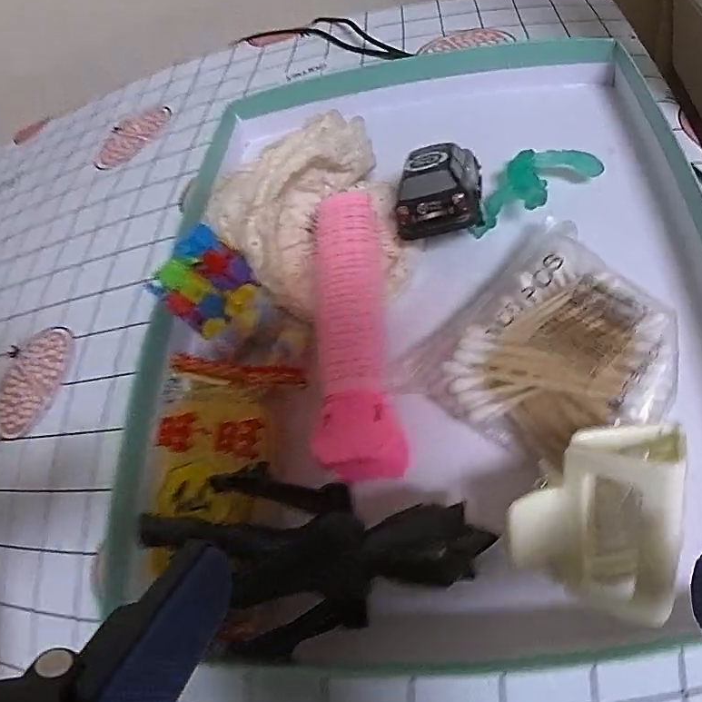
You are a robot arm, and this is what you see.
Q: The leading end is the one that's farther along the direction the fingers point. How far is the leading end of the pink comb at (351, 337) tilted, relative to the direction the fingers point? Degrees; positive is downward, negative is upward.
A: -53
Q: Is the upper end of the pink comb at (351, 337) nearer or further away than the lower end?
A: further away
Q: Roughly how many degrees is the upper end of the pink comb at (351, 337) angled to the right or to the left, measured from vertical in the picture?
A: left by 3°
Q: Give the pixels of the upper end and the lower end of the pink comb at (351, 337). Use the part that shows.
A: (345, 192) and (361, 481)
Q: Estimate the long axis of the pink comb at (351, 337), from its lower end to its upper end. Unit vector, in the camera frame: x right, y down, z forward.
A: (-0.05, -0.90, 0.44)
